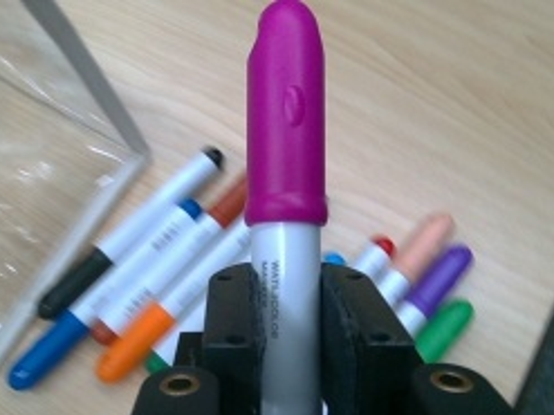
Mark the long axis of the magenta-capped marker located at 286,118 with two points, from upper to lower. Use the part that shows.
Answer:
290,0 and 282,223
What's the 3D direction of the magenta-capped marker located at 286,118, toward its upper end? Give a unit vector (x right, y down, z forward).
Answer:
x=0.03, y=-0.98, z=0.17
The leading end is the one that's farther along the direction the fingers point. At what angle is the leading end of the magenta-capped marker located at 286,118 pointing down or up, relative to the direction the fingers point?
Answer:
69° up.
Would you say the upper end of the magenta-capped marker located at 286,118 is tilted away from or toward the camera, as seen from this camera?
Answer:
Away from the camera.
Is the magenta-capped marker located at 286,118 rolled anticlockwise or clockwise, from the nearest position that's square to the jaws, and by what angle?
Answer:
2° clockwise.
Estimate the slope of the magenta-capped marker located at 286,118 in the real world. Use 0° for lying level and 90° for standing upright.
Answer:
16°.
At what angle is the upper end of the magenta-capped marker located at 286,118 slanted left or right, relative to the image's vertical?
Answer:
2° right.
